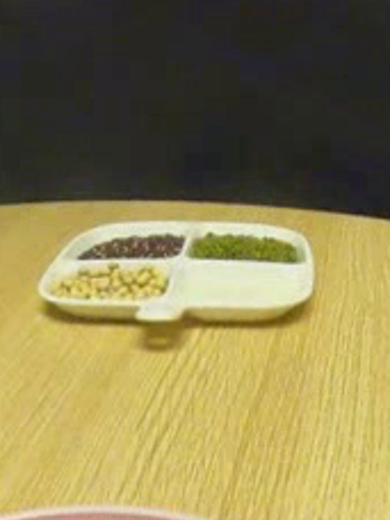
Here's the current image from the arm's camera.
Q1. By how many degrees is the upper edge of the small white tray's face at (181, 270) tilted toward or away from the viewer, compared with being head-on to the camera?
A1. Away by 67 degrees.

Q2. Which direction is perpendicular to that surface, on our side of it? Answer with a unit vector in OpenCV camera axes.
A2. x=-0.03, y=-0.93, z=-0.38

